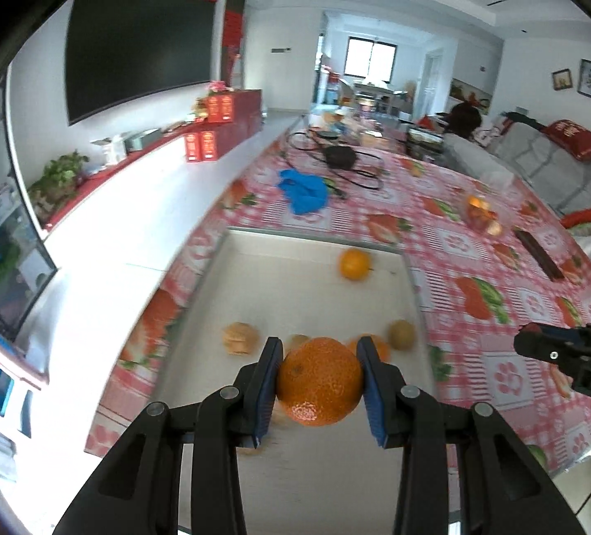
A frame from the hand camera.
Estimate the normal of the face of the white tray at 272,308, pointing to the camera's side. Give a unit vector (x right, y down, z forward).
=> [0.06, -0.73, -0.68]
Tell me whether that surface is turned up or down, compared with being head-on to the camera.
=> Up.
